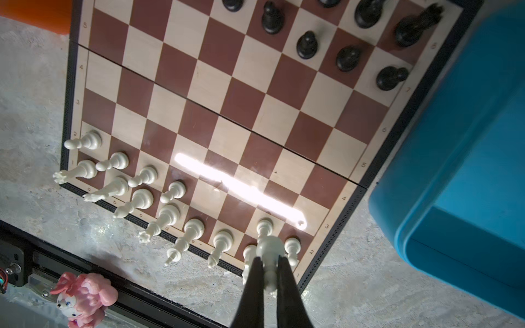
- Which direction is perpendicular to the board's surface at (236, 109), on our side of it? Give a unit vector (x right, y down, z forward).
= (-0.15, 0.28, -0.95)
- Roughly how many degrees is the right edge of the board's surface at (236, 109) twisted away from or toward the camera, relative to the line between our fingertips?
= Toward by 7°.
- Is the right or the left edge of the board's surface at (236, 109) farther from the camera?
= Left.
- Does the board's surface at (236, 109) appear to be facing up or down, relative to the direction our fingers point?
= Up.
